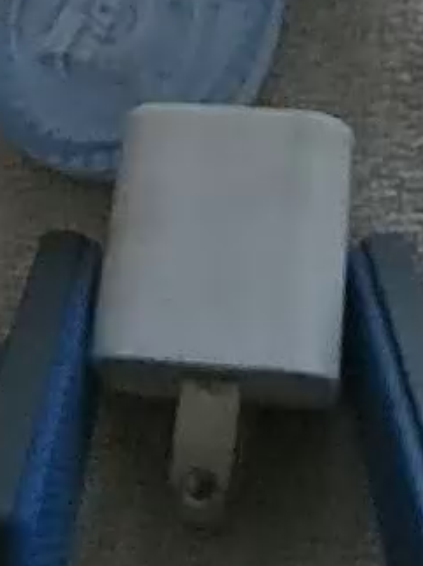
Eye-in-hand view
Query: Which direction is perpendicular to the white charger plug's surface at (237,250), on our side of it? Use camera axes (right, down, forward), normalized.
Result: (-0.04, -0.32, -0.95)
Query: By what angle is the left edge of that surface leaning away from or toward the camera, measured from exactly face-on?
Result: away by 1°
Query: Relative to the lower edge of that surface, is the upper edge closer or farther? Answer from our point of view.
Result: farther
